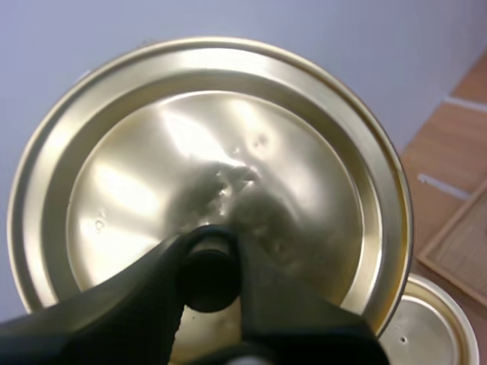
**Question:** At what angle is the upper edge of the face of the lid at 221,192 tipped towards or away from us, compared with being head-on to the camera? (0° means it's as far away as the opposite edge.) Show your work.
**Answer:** Normal (right, down, forward): x=0.01, y=0.05, z=-1.00
Result: 5 degrees towards us.

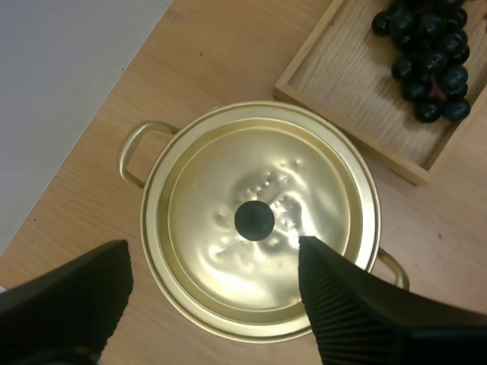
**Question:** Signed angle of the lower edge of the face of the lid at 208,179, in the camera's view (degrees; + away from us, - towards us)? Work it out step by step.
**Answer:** Normal (right, down, forward): x=-0.10, y=-0.05, z=-0.99
Result: -4

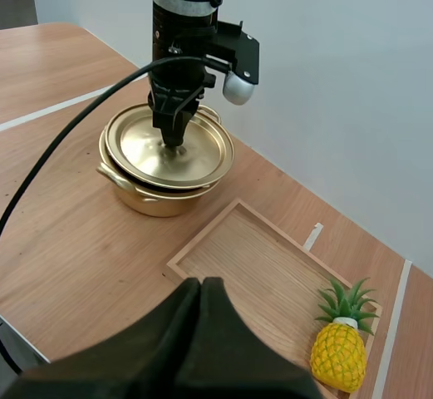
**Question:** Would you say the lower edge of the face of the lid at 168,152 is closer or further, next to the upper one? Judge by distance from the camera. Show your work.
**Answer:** Normal (right, down, forward): x=0.30, y=-0.60, z=-0.74
Result: Closer.

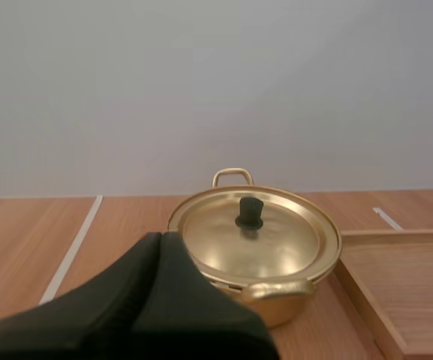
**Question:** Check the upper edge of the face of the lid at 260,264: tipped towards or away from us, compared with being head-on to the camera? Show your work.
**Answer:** Normal (right, down, forward): x=0.00, y=-0.89, z=-0.46
Result: Away from us.

